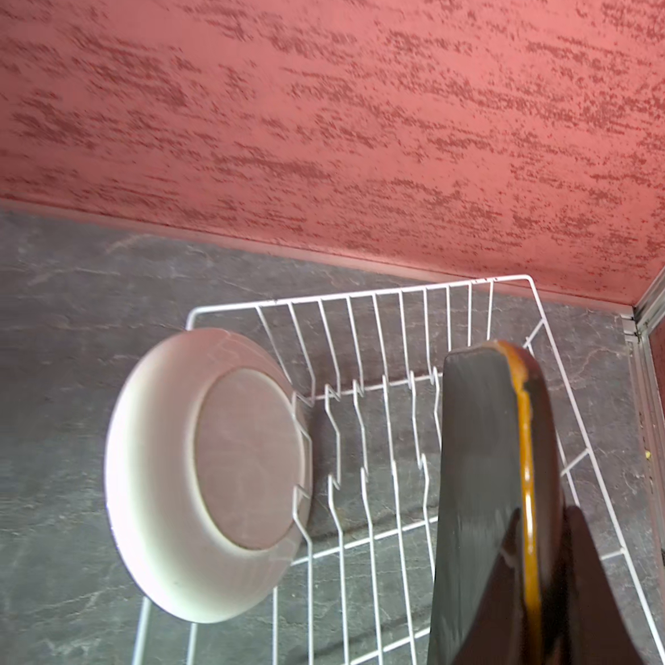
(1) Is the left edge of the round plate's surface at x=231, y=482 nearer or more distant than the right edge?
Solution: Nearer.
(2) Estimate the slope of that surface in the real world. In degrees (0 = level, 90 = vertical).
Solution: 74 deg.
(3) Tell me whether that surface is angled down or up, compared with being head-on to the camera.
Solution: Up.
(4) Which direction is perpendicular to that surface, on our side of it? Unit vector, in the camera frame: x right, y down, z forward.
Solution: (0.91, -0.22, -0.36)
